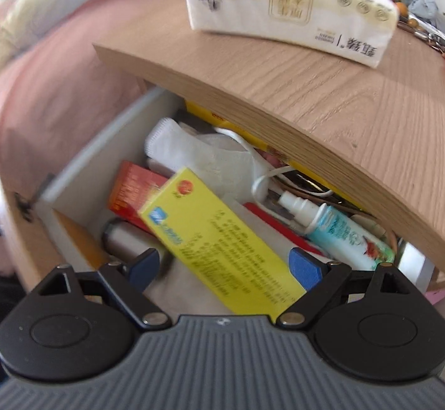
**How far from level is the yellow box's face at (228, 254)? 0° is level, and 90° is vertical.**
16 deg

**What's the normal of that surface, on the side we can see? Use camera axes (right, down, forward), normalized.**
x=-0.07, y=-0.10, z=-0.99

